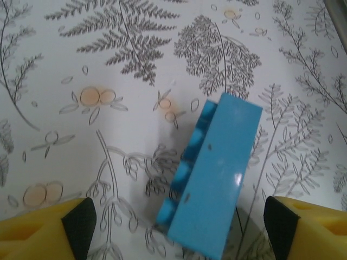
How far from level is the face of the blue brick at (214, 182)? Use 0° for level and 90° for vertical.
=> 1°
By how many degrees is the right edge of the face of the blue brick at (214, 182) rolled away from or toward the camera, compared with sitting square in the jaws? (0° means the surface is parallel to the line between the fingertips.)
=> away by 6°
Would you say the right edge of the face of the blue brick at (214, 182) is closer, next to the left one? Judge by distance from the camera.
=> no
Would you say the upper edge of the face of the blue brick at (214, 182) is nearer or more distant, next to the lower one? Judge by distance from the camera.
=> more distant
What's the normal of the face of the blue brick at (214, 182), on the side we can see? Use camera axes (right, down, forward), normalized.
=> [0.07, -0.41, -0.91]
